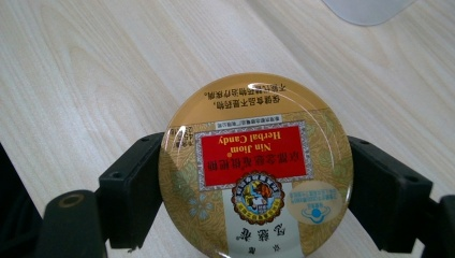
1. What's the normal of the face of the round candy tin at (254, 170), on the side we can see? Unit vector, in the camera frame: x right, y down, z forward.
[-0.04, -0.12, -0.99]
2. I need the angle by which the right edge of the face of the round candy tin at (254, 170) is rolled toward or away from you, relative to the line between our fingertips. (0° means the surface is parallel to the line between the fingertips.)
3 degrees toward me
